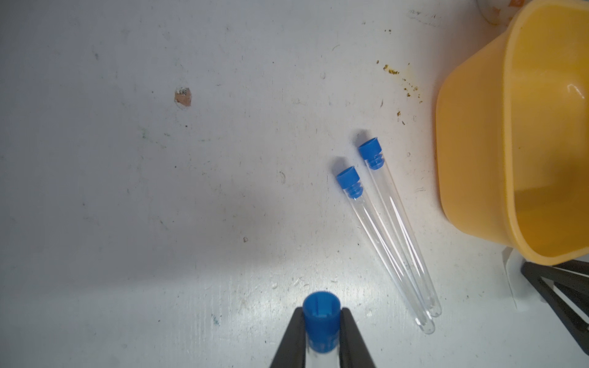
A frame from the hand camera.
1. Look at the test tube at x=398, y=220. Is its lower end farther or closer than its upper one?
Farther
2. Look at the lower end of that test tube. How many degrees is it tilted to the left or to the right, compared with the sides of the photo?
22° to the right
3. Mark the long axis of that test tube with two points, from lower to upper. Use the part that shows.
x=438, y=316 and x=366, y=141
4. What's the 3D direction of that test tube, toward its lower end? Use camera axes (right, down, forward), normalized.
(0.47, 0.87, 0.13)
